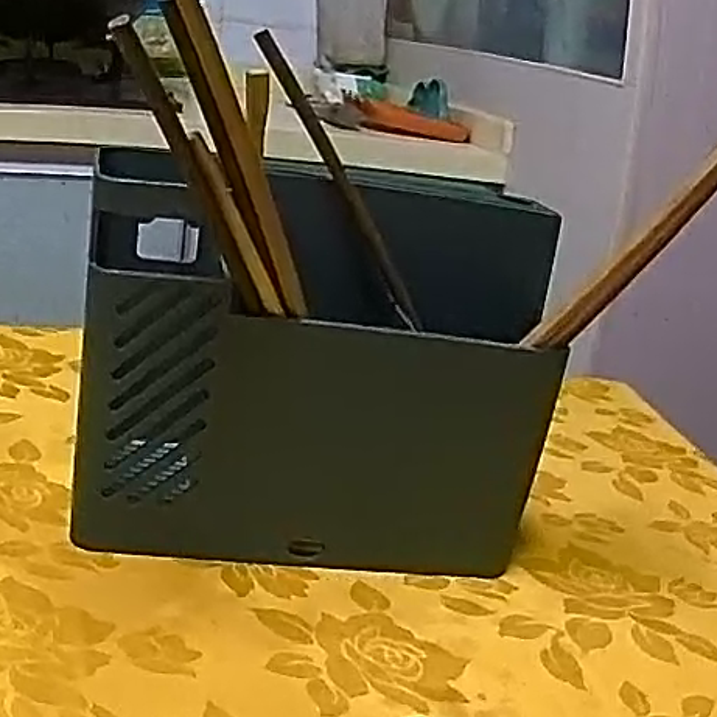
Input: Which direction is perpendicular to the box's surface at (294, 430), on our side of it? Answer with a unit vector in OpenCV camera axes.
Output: x=0.22, y=0.38, z=-0.90
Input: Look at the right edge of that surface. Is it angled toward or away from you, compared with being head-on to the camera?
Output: Away
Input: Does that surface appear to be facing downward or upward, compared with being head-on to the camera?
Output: Down
